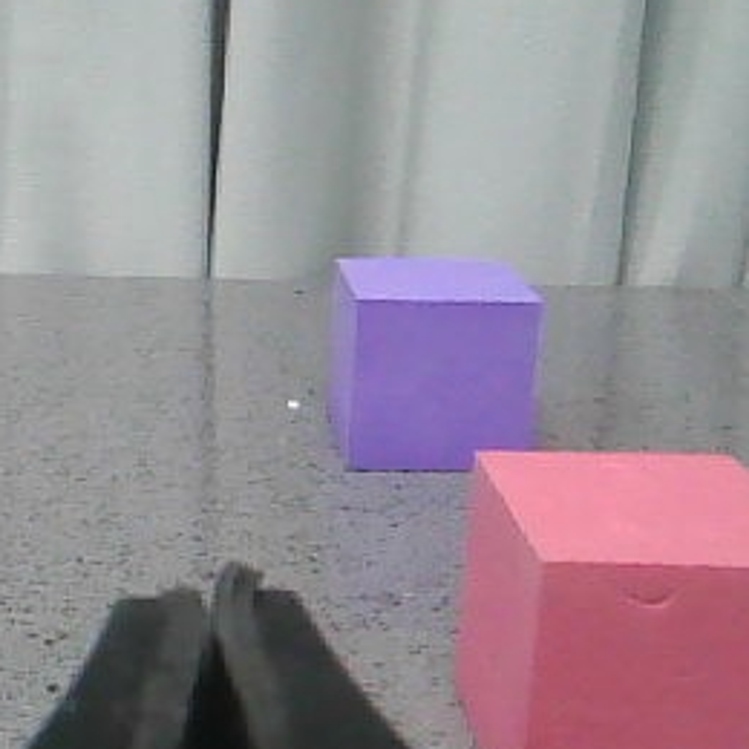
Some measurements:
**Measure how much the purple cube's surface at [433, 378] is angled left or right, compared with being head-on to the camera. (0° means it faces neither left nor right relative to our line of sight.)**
12 degrees right

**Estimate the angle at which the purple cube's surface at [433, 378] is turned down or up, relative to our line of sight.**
20 degrees down

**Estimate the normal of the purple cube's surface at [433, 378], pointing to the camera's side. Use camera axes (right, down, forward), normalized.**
(0.15, 0.34, -0.93)

